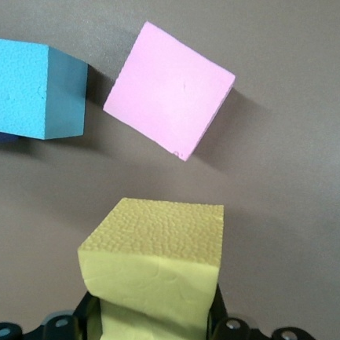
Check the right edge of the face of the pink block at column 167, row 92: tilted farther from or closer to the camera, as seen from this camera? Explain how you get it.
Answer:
Normal (right, down, forward): (-0.13, 0.15, -0.98)
Result: closer to the camera
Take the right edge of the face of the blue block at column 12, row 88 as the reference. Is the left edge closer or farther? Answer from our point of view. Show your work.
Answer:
Normal (right, down, forward): (-0.15, 0.16, -0.98)
Result: farther
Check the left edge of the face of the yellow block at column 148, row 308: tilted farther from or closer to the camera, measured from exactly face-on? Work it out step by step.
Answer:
Normal (right, down, forward): (-0.18, 0.27, -0.95)
Result: farther from the camera
